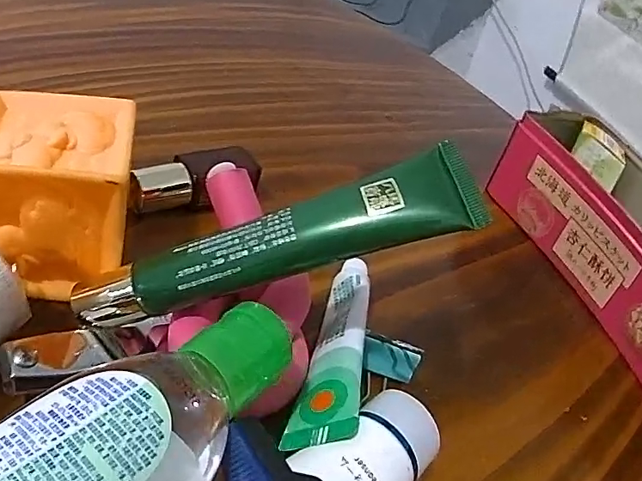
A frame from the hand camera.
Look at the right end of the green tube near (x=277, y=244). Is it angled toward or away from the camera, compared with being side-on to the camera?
Toward.
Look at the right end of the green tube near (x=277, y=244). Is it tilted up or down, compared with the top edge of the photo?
Up.
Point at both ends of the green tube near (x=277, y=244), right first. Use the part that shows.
(x=478, y=175) and (x=72, y=311)
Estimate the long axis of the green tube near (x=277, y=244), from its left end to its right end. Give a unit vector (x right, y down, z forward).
x=0.95, y=-0.31, z=-0.09
